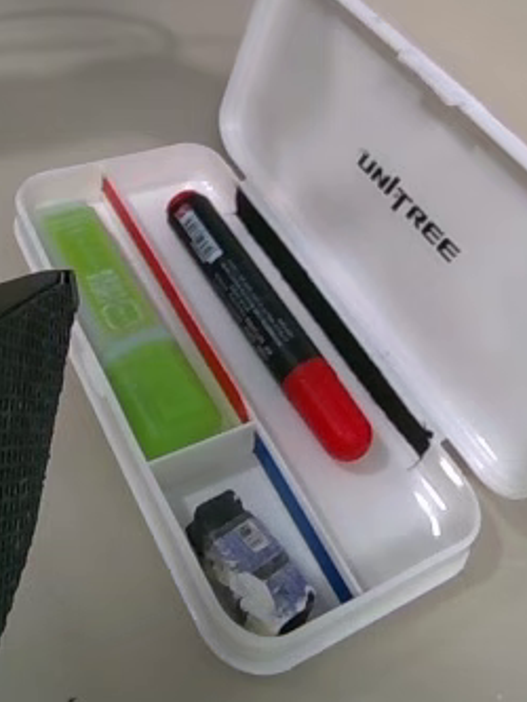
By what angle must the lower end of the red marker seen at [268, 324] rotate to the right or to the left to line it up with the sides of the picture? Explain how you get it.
Ends: lower [360, 457]; upper [179, 194]
Result: turn it 34° left
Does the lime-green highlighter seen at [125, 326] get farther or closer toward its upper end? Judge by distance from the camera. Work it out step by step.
Ends: upper [61, 204]; lower [189, 449]
Axis, lower to upper (right, down, forward): x=-0.46, y=-0.70, z=0.54
Result: farther
